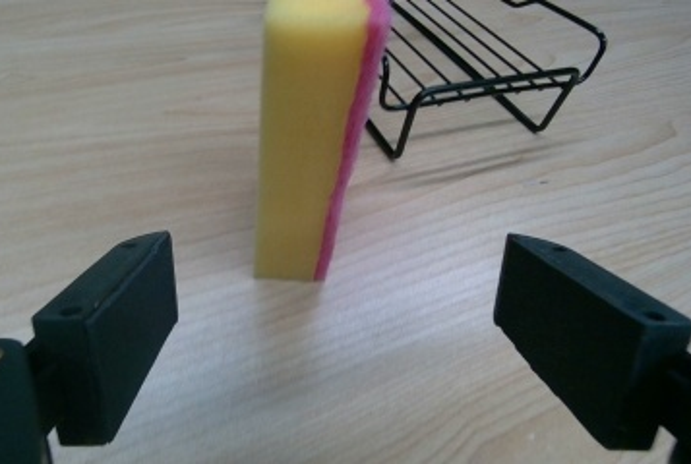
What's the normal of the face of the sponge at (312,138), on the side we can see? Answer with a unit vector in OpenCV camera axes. x=0.02, y=0.77, z=-0.64
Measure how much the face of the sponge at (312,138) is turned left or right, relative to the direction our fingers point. 4 deg left
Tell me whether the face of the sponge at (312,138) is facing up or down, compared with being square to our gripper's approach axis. down
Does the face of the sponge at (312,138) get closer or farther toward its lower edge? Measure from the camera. farther
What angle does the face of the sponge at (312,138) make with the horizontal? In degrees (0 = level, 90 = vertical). 90 deg
